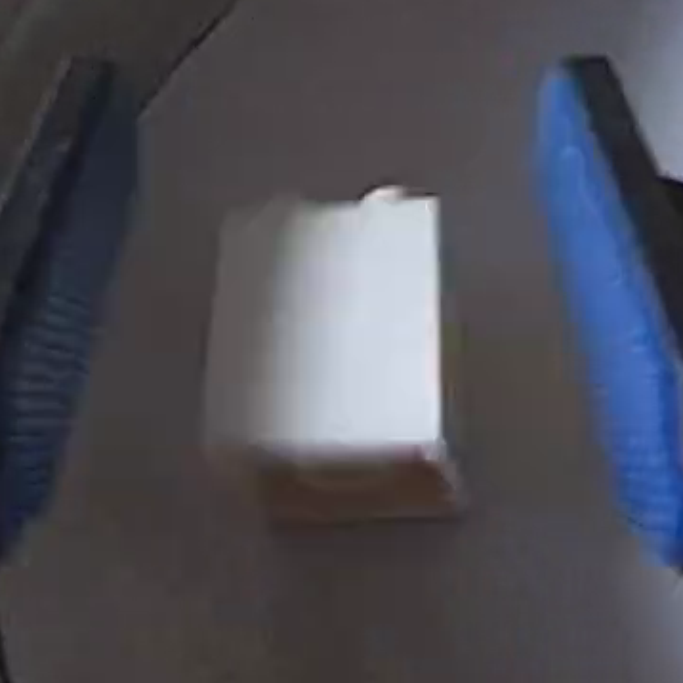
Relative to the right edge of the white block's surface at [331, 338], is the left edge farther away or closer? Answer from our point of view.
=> farther away
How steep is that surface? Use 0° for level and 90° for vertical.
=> 4 degrees
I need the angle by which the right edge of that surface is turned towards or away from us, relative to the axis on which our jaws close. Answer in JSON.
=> {"direction": "towards", "degrees": 12}
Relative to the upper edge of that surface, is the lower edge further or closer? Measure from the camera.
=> closer
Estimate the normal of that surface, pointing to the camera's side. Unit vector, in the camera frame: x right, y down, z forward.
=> (-0.19, -0.42, -0.88)
